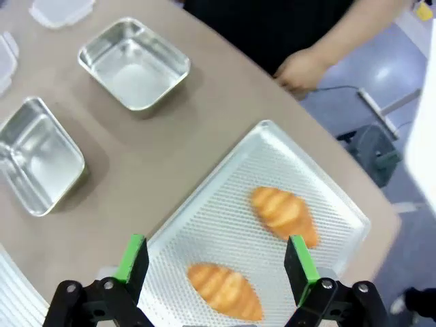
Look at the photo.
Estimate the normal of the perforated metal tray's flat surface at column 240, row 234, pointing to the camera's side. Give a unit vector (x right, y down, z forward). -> (0.16, -0.21, -0.96)
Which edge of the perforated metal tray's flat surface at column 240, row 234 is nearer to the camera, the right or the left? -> the left edge
